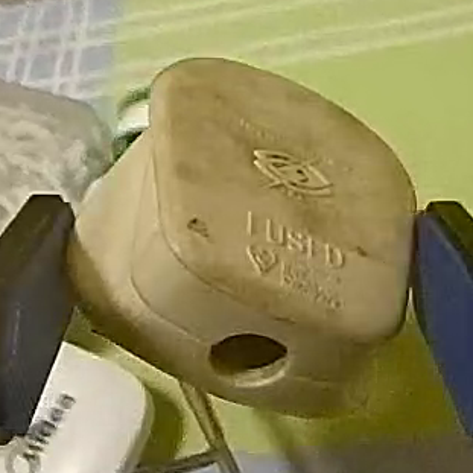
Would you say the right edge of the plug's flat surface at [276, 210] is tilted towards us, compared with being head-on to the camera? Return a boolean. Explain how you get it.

Normal (right, down, forward): x=0.43, y=-0.56, z=-0.71
Result: false

